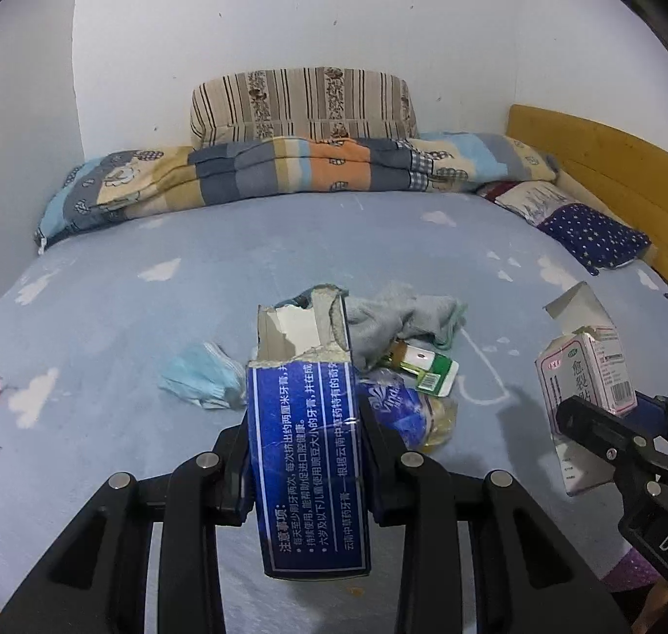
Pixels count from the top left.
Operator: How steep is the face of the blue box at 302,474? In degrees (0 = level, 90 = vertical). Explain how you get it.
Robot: Normal (right, down, forward): (0.04, -0.38, -0.92)
Up: (0.02, -0.79, -0.61)
Result: 30 deg
